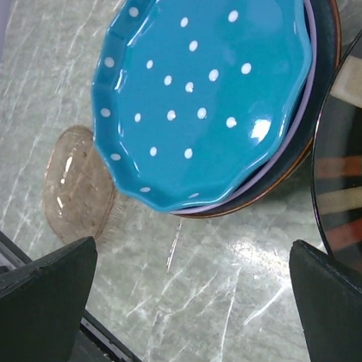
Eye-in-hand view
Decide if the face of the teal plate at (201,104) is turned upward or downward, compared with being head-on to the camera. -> upward
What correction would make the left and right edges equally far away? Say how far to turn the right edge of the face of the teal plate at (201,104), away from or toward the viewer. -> turn it away from the viewer by 37°
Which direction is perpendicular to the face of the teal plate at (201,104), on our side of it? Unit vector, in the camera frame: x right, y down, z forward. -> x=-0.63, y=-0.08, z=-0.77
